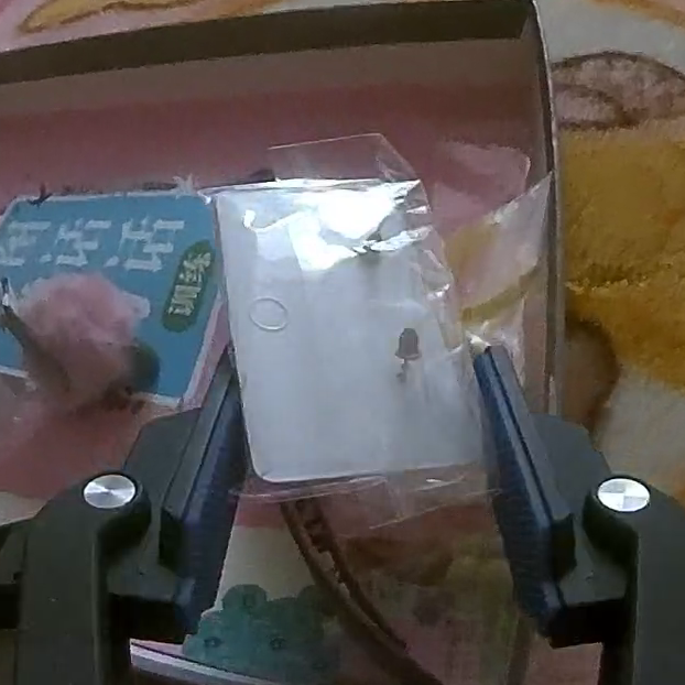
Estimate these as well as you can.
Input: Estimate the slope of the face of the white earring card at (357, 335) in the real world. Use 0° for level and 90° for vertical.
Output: 18 degrees
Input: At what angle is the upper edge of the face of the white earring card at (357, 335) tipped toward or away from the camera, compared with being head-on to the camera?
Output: 28 degrees away from the camera
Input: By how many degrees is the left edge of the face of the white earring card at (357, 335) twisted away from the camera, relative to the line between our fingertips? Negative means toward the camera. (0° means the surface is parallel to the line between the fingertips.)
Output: -6
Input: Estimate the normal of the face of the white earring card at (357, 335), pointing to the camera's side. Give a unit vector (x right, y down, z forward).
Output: (0.09, -0.46, -0.88)
